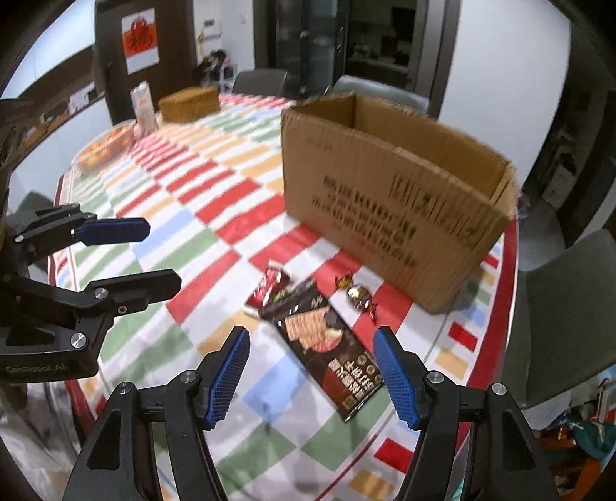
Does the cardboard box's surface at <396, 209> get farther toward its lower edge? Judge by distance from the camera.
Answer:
Yes
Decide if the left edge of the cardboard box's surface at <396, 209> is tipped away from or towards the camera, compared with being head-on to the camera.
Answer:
Away
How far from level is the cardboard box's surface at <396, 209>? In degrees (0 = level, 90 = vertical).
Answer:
89 degrees
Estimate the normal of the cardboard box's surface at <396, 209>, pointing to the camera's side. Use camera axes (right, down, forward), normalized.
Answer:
[-0.69, 0.57, -0.45]
